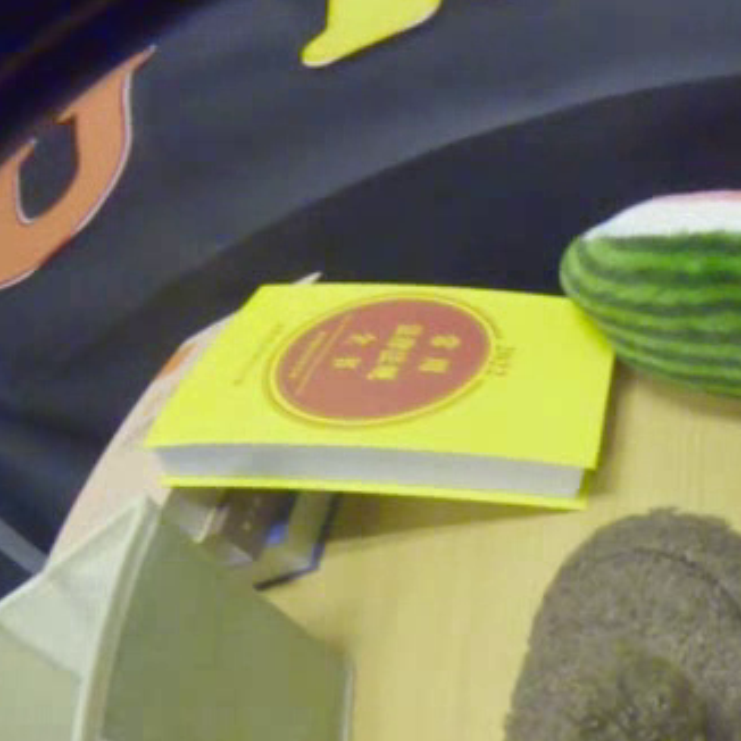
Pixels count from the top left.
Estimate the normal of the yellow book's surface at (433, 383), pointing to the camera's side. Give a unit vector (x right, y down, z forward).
x=-0.07, y=-0.77, z=-0.63

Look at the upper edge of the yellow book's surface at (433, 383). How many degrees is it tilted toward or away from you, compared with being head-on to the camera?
49 degrees away

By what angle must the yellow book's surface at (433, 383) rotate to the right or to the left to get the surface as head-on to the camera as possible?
0 degrees

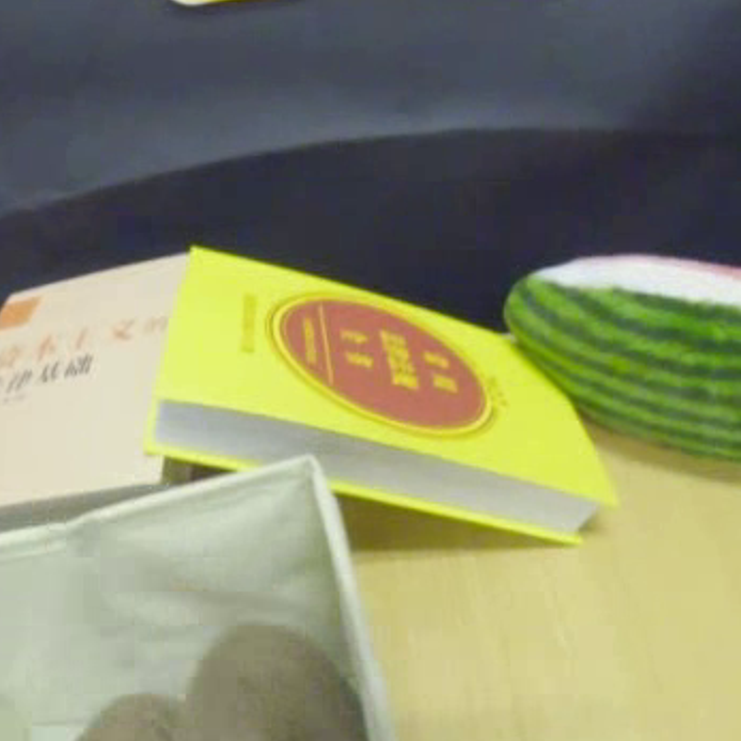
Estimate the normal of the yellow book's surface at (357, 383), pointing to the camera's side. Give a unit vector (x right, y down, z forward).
x=0.39, y=-0.77, z=-0.51

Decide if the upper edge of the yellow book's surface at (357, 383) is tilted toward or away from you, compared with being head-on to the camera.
away

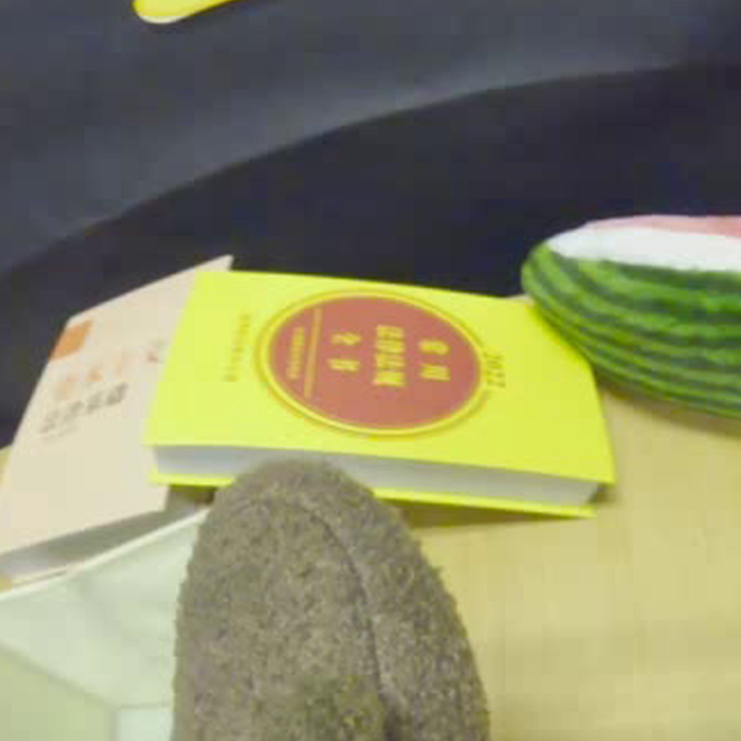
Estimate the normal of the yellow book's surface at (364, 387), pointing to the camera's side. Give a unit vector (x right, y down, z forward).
x=0.13, y=-0.72, z=-0.69

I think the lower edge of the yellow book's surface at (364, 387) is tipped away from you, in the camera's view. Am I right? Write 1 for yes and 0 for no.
0

